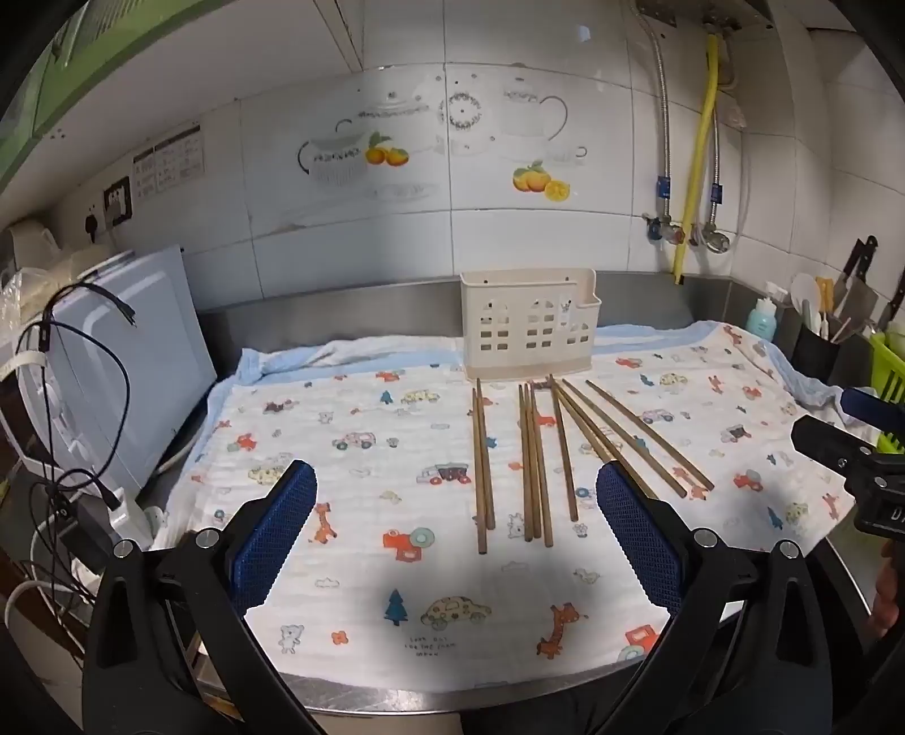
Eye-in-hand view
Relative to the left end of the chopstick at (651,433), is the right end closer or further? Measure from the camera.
Closer.
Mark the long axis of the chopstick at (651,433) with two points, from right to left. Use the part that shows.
(713,488) and (586,379)
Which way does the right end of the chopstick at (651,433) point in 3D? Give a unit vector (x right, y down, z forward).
(0.37, 0.48, -0.80)
